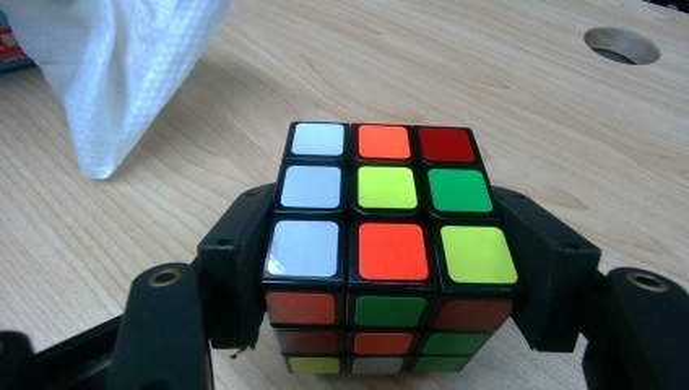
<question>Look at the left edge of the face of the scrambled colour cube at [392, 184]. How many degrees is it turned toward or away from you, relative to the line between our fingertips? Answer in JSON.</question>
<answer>{"direction": "toward", "degrees": 2}</answer>
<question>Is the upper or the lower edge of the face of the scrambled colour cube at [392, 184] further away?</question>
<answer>upper</answer>
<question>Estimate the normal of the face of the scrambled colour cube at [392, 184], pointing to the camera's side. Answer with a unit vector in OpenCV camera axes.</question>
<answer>x=0.04, y=-0.63, z=-0.77</answer>
